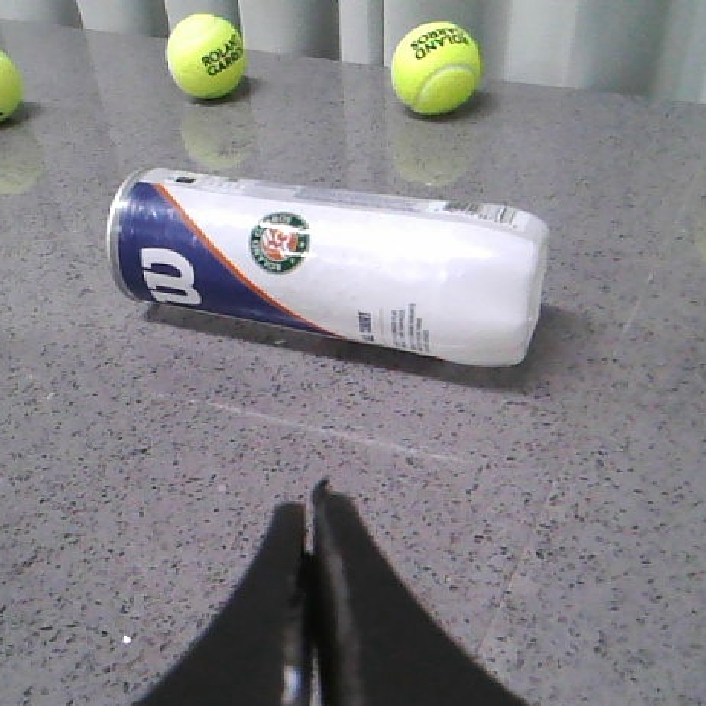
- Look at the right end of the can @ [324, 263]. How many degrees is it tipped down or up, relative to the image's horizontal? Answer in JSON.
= {"direction": "down", "degrees": 10}
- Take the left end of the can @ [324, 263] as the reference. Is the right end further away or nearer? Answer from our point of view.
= nearer
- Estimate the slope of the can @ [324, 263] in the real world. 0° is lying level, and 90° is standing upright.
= 1°
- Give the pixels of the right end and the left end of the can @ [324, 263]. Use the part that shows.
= [542, 300] and [108, 225]
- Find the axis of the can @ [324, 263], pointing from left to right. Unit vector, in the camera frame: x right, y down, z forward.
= [0.94, 0.20, -0.27]
